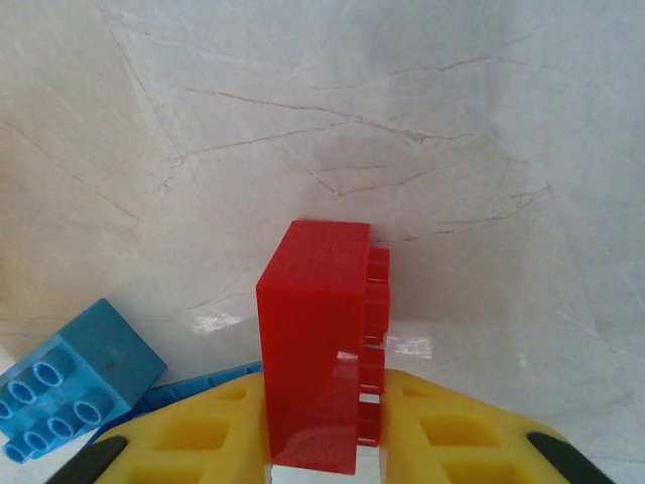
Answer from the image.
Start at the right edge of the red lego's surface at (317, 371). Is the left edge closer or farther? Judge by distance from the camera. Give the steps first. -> Normal (right, down, forward): x=-0.12, y=0.41, z=-0.91
Result: Farther
